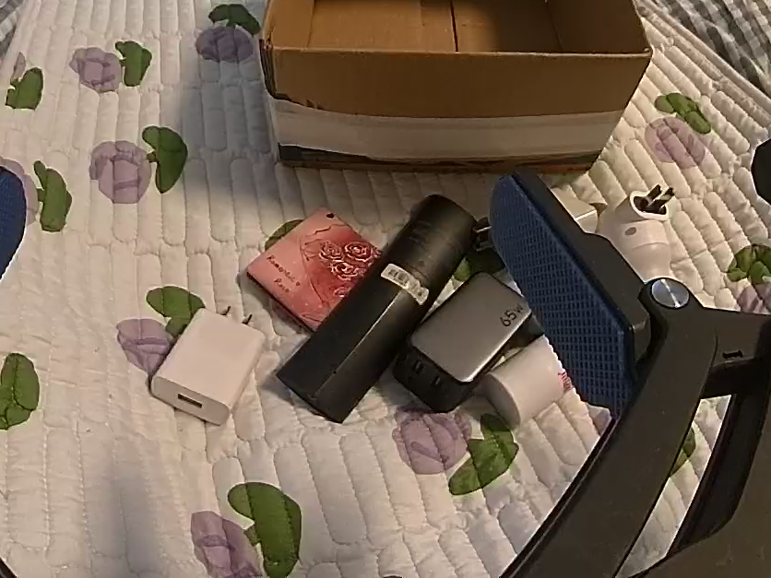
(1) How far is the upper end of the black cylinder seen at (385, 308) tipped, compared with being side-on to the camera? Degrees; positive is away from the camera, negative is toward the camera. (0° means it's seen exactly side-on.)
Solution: 26
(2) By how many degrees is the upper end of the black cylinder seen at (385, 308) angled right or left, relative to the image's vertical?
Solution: right by 37 degrees
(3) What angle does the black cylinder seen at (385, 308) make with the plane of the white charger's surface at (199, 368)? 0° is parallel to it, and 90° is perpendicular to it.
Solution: 17 degrees
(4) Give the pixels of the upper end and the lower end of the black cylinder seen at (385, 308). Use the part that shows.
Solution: (457, 203) and (306, 406)
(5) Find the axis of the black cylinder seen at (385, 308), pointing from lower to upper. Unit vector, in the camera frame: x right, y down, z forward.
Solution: [0.52, -0.73, 0.45]
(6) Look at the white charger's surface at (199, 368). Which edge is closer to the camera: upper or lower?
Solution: lower
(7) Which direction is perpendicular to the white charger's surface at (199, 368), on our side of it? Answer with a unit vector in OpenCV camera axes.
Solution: [0.28, -0.64, -0.71]
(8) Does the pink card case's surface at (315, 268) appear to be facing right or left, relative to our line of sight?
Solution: right
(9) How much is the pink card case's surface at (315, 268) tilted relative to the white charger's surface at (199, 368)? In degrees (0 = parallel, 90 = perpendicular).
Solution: 14 degrees
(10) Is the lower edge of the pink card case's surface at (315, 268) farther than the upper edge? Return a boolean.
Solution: false
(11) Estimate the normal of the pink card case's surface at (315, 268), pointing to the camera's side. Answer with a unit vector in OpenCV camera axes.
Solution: [0.24, -0.45, -0.86]
